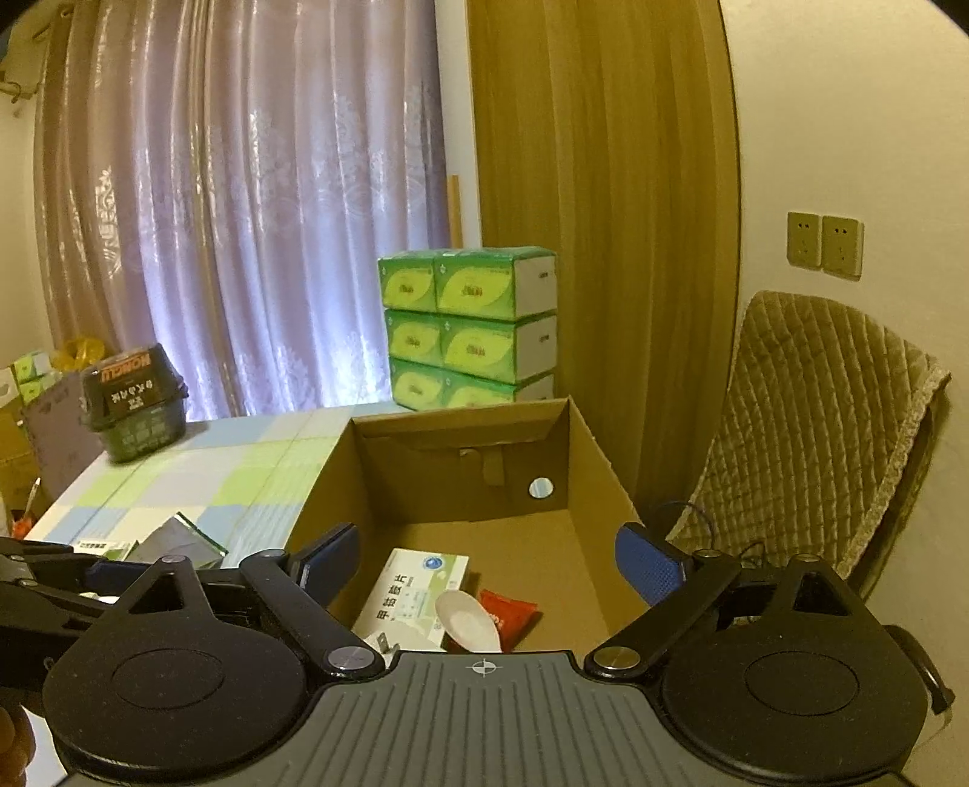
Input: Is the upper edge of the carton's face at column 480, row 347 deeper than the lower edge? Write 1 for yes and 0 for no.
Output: 0
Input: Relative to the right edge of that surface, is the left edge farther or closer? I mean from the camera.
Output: Farther
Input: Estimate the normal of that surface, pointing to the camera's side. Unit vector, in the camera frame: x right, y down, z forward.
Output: (-0.65, 0.29, -0.70)
